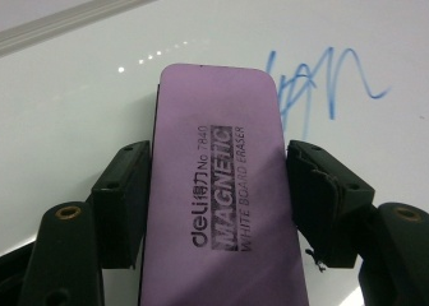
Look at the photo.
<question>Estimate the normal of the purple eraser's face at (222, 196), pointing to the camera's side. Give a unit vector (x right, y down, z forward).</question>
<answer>x=0.12, y=-0.44, z=-0.89</answer>
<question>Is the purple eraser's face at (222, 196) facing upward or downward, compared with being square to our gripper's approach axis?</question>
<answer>up</answer>
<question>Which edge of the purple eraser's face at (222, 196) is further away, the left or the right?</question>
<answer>right</answer>
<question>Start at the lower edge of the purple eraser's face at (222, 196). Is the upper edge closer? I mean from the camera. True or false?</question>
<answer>false</answer>
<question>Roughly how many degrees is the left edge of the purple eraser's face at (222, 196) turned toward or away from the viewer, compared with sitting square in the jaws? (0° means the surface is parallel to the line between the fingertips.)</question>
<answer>3 degrees toward</answer>
